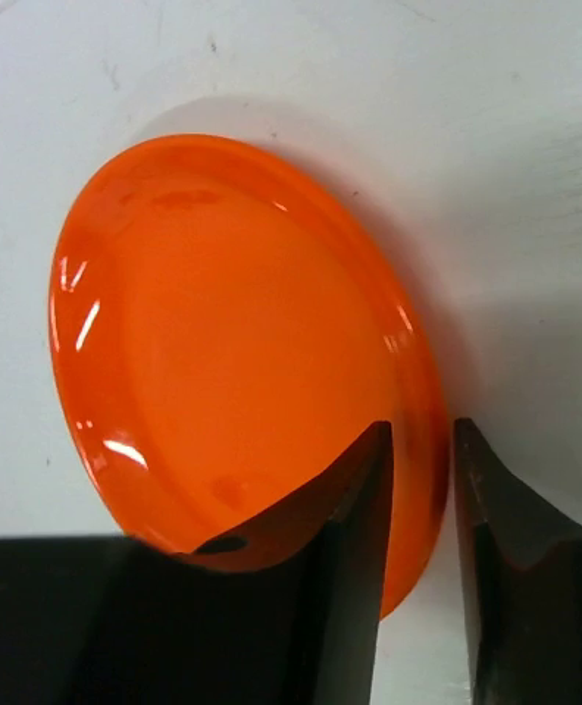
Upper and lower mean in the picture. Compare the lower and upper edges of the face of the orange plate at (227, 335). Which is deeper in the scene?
the lower edge
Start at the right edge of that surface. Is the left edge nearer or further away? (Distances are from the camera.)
further away
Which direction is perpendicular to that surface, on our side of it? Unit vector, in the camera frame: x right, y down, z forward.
[-0.63, 0.28, -0.73]
